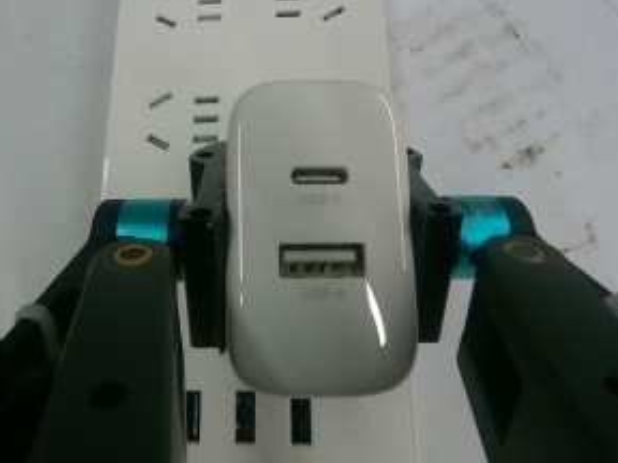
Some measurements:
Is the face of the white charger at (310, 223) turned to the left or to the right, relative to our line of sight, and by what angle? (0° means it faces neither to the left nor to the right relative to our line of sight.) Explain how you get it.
Normal (right, down, forward): (0.06, -0.19, -0.98)
Result: right by 4°
